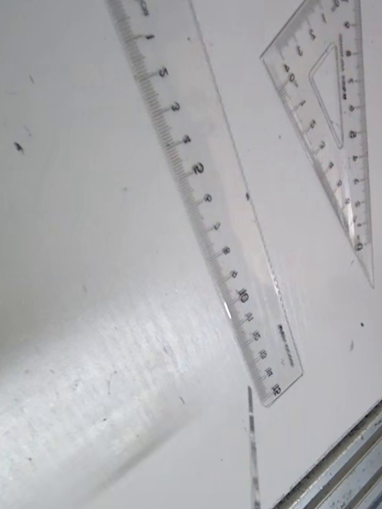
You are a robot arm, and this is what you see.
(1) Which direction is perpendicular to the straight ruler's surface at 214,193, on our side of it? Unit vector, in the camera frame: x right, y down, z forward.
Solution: x=0.53, y=0.03, z=-0.85
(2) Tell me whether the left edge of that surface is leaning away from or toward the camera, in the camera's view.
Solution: toward
